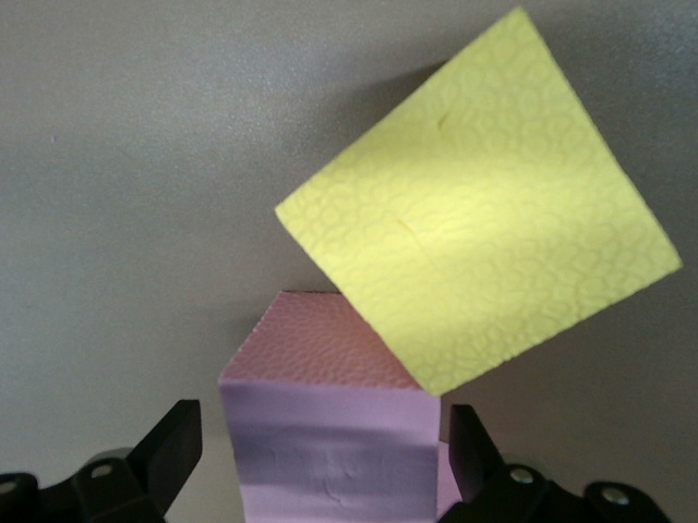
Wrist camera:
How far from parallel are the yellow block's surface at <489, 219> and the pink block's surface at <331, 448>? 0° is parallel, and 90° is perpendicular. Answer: 1°
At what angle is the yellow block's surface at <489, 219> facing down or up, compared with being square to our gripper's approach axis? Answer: 15° down
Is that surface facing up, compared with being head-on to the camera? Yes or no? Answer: No
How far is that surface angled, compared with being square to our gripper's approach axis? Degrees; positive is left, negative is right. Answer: 9
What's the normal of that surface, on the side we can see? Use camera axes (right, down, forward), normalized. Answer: [-0.16, 0.34, -0.93]
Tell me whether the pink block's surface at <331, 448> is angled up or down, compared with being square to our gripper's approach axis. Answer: Down
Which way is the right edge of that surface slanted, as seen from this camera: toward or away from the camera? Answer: Toward
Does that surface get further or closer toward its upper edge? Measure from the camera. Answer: Closer
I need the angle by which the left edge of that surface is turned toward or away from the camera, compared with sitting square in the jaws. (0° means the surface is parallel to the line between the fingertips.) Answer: 8° away
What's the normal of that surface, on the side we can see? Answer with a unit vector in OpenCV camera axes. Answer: [-0.14, 0.33, -0.93]
